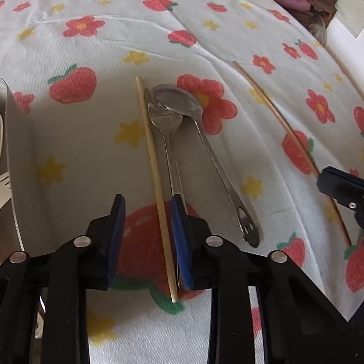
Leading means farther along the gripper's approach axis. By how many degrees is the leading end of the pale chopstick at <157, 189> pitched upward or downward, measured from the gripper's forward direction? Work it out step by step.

Ends: upper <139, 76>; lower <175, 301>
Axis, lower to upper (right, down, forward): (-0.19, -0.95, 0.24)
Fingers: (-0.16, -0.41, 0.90)
Result: Up by 50°.

